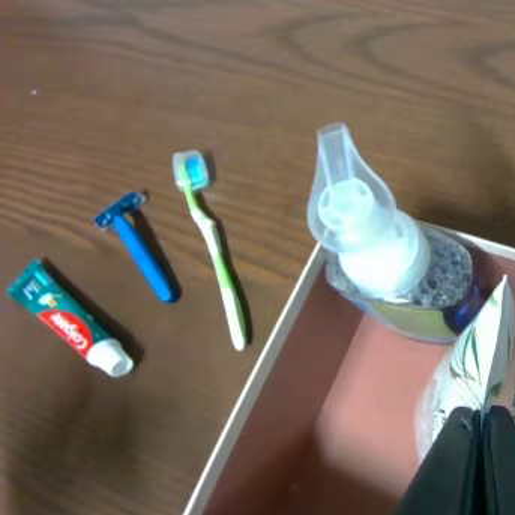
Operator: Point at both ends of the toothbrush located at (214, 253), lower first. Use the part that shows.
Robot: (247, 348) and (180, 152)
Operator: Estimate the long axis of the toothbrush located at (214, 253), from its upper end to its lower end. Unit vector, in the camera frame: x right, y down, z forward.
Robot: [0.28, 0.80, -0.54]
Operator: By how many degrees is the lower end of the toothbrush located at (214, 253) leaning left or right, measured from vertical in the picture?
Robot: Right by 19 deg.
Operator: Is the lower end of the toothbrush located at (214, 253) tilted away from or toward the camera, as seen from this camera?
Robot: Toward the camera.
